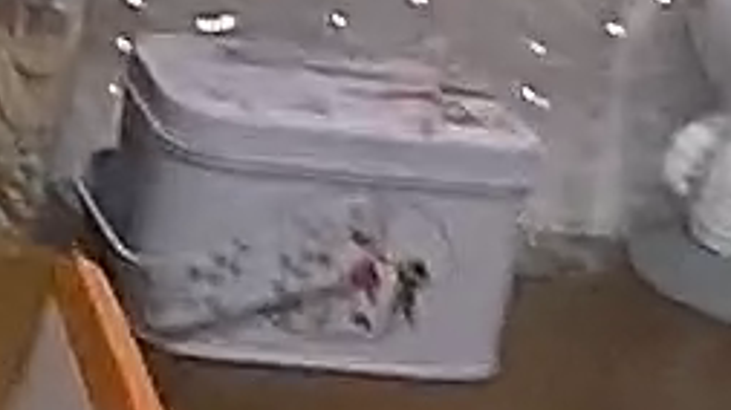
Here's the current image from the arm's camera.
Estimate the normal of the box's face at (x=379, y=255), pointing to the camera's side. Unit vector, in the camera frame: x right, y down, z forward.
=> x=0.33, y=0.31, z=-0.89
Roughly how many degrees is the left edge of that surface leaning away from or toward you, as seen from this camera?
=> 21° toward me
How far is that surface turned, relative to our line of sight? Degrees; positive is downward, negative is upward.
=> 20
